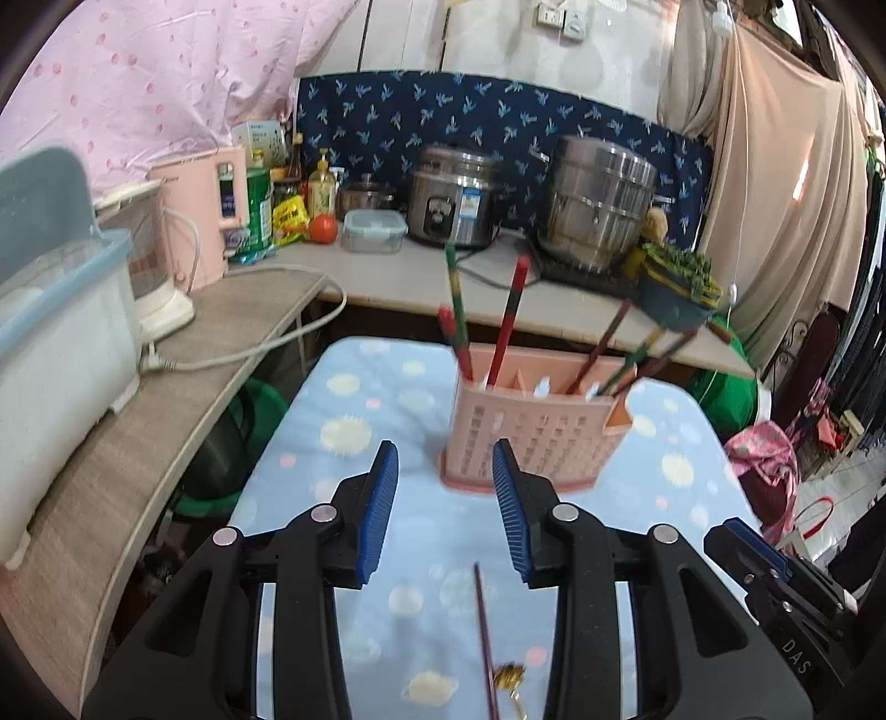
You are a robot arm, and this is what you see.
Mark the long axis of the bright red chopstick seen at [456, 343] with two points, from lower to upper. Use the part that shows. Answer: [472, 381] and [440, 305]
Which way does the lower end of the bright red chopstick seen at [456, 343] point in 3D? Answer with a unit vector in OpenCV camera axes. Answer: x=0.28, y=0.59, z=0.76
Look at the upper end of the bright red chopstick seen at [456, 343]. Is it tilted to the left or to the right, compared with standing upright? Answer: to the left
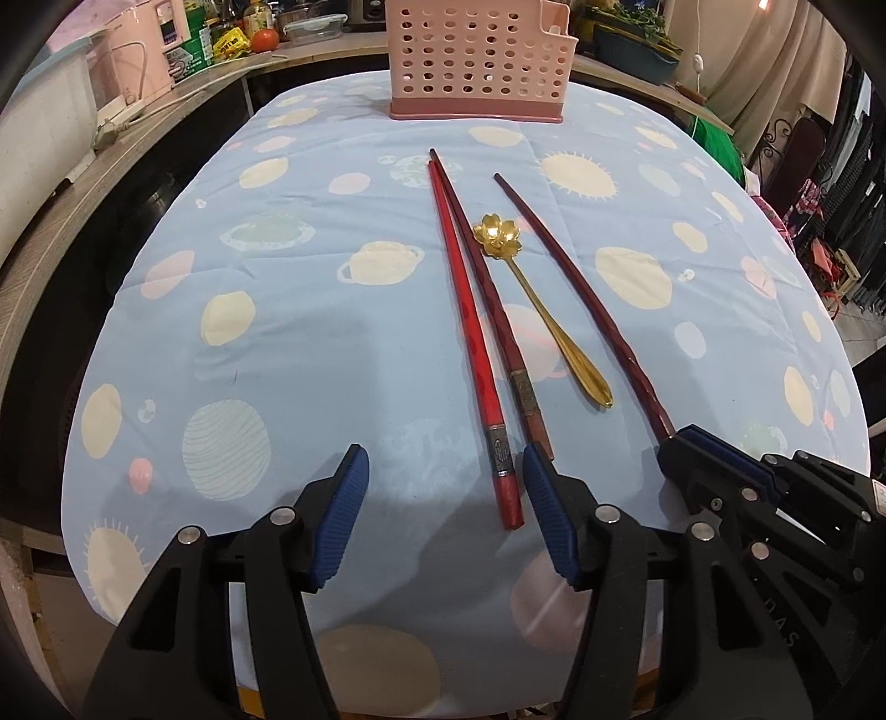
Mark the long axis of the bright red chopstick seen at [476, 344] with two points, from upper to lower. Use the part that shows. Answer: [430, 161] and [514, 529]
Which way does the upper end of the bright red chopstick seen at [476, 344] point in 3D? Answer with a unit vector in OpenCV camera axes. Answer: x=-0.15, y=-0.87, z=0.47
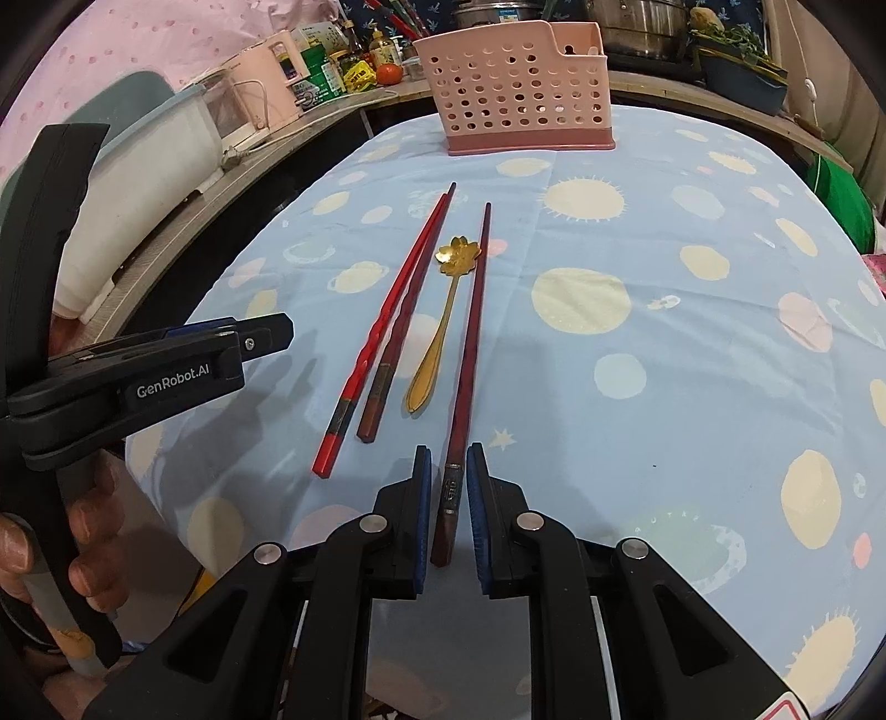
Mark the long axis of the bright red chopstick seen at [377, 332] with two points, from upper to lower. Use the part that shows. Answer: [446, 194] and [318, 476]
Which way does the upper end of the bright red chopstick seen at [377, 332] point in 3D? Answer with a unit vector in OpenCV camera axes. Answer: x=0.25, y=-0.81, z=0.53
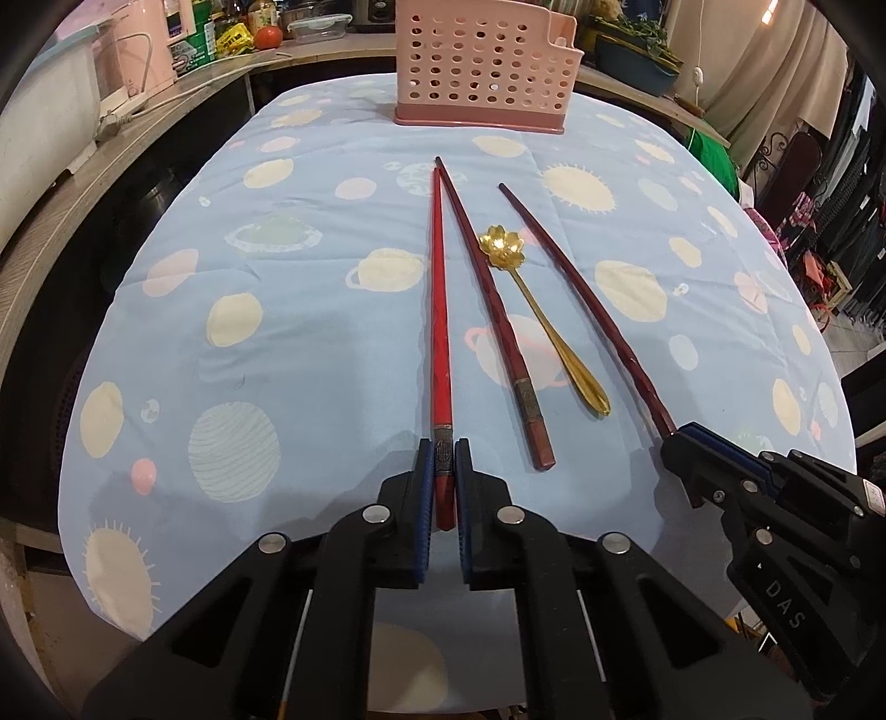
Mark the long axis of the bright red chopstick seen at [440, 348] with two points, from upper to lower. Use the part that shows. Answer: [436, 166] and [445, 530]
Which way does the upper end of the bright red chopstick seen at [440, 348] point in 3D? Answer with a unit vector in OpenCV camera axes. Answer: x=-0.03, y=-0.86, z=0.51
